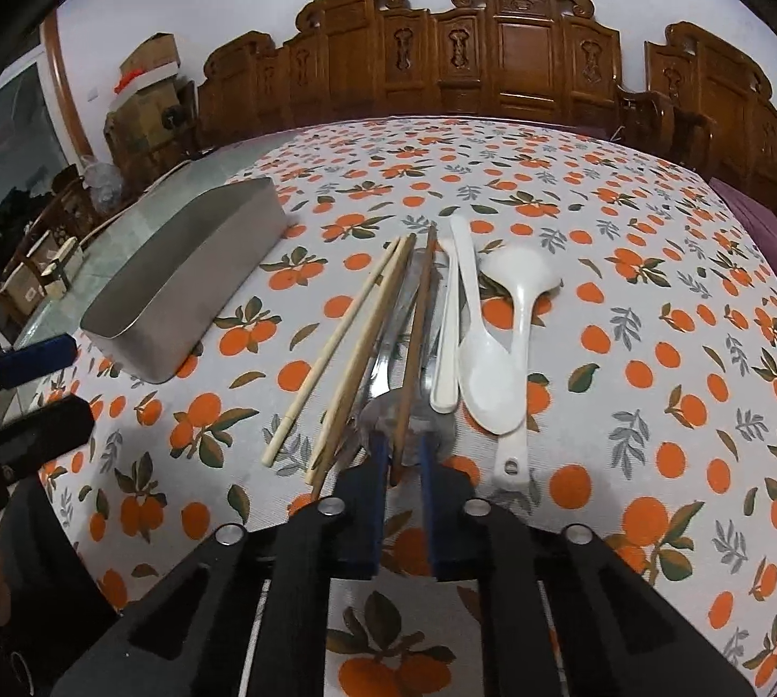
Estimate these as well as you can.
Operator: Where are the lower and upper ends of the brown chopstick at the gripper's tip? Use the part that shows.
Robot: (392, 484) and (434, 223)
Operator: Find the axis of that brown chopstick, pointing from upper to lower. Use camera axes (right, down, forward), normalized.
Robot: [-0.17, 0.74, -0.65]
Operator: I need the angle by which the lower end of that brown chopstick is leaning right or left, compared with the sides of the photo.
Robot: 9° left.
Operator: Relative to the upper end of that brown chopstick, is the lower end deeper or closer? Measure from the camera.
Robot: Closer.
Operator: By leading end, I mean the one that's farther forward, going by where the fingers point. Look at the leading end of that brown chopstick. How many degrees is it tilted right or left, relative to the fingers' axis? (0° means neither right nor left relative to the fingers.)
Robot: 10° right.
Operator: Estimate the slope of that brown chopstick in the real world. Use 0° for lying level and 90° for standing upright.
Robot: 4°.
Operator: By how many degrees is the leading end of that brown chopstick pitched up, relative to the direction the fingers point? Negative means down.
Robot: 36
